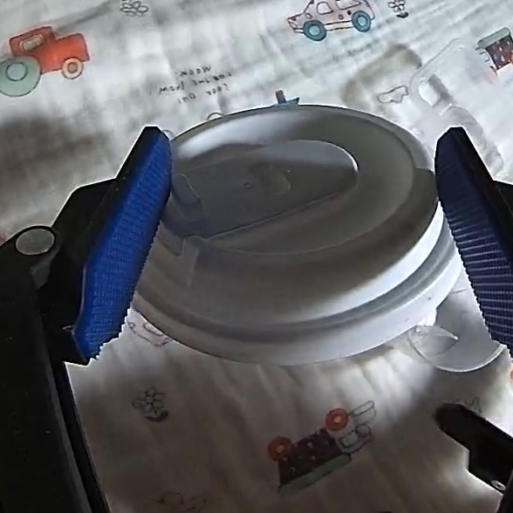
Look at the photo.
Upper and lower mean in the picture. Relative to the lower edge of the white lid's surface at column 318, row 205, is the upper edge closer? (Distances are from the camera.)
no
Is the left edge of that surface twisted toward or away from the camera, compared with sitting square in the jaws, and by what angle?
away from the camera by 7°
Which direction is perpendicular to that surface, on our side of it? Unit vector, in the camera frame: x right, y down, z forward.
[-0.16, -0.48, -0.86]
